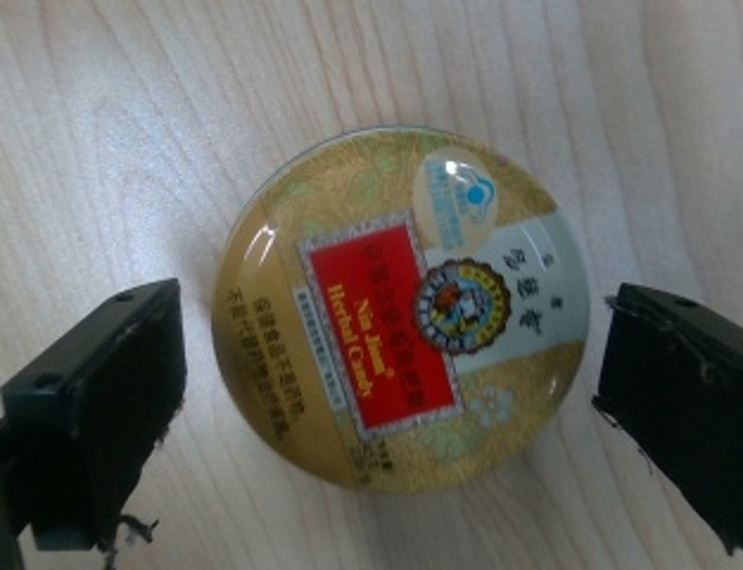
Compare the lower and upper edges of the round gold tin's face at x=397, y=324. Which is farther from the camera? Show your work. Normal (right, down, forward): [0.07, 0.23, -0.97]
Result: lower
